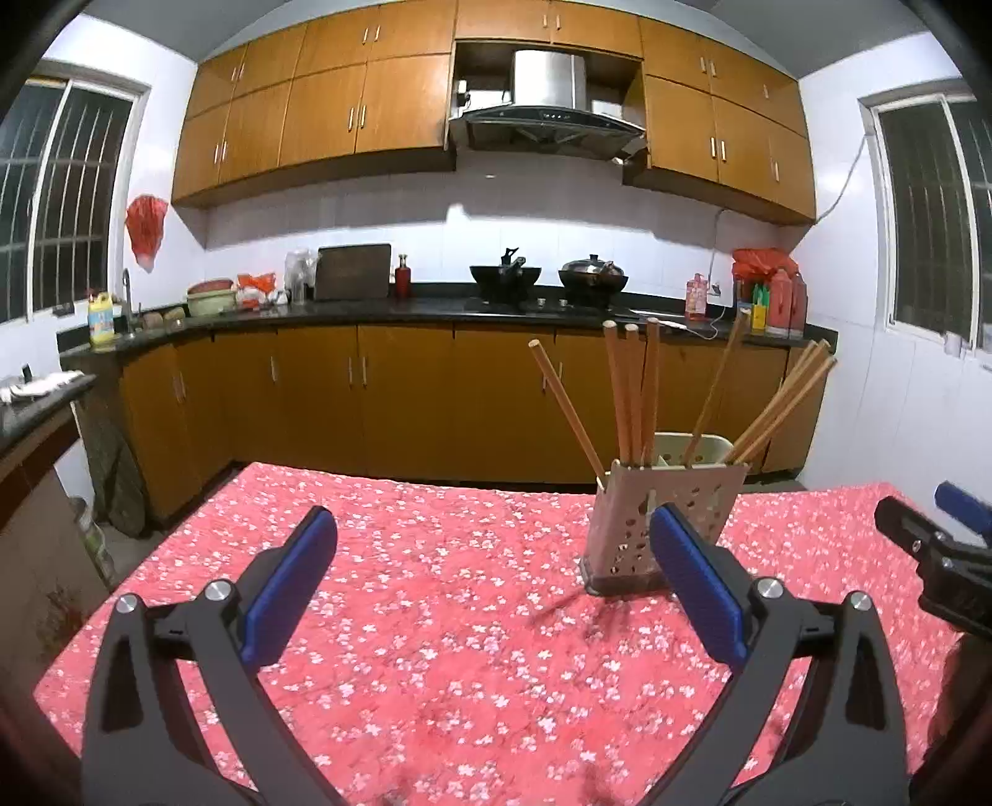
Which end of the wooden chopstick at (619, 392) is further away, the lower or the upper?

Lower.

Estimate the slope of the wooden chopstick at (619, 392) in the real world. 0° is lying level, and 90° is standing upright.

61 degrees.

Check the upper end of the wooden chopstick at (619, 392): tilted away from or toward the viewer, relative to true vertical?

Toward.

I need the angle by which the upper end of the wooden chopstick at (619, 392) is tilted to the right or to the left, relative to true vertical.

Left by 12 degrees.

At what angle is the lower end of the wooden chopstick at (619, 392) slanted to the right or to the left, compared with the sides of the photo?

Right by 6 degrees.

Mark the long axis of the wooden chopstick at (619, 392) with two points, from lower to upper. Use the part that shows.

(625, 464) and (609, 319)

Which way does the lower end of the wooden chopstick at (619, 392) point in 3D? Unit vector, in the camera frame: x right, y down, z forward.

x=0.29, y=0.74, z=0.61

